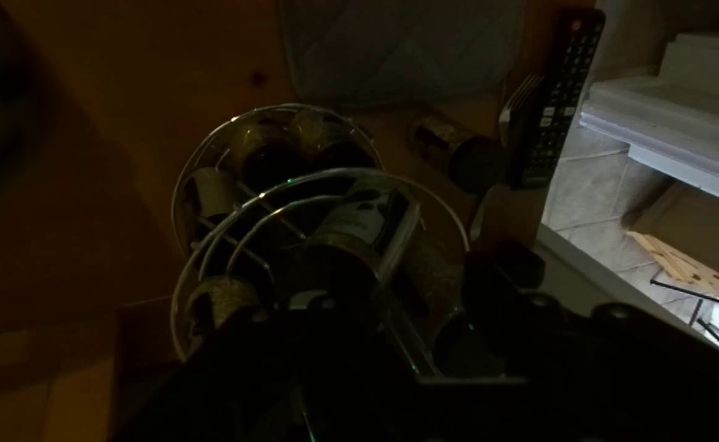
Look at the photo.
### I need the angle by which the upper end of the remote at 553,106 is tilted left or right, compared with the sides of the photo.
19 degrees right.

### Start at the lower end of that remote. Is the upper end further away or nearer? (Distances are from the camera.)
Nearer.

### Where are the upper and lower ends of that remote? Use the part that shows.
586,8 and 525,192

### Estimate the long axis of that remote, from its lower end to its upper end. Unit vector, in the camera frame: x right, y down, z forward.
(0.12, -0.87, -0.49)

